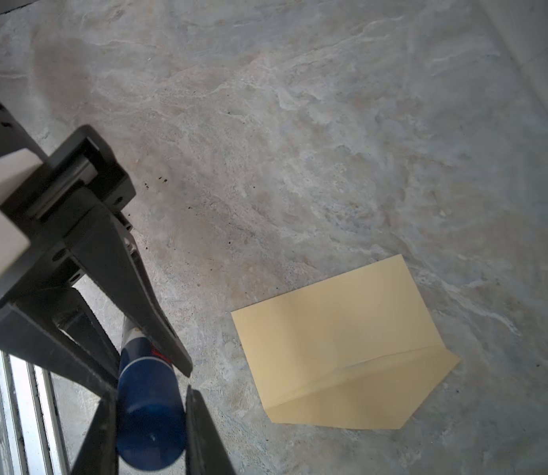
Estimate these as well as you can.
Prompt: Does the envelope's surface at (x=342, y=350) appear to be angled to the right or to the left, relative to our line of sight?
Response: to the right

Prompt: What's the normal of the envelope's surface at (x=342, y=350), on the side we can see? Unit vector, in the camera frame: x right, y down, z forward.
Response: x=0.32, y=-0.24, z=-0.92

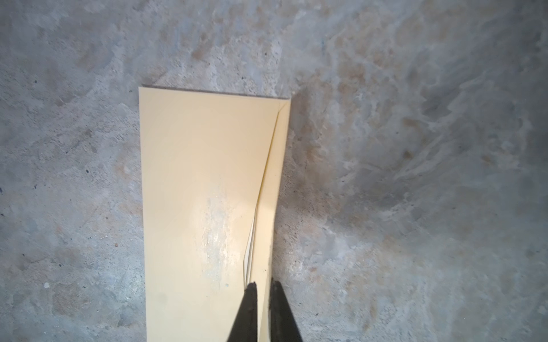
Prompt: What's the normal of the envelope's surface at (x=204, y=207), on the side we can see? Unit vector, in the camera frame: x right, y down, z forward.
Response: x=-0.17, y=0.13, z=-0.98

